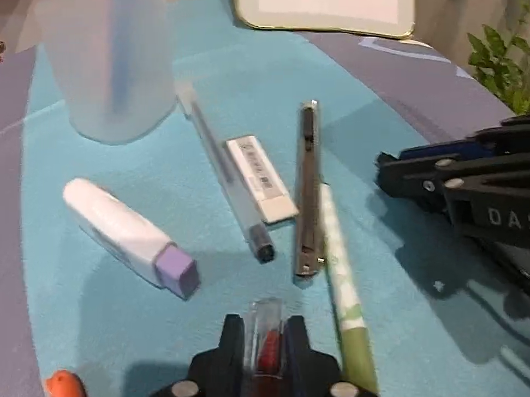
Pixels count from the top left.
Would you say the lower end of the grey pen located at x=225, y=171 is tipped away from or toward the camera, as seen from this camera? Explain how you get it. Ends: lower x=271, y=260; upper x=180, y=83
Axis, upper to lower (right, down, forward): x=0.40, y=0.70, z=-0.59
Result: Toward the camera.
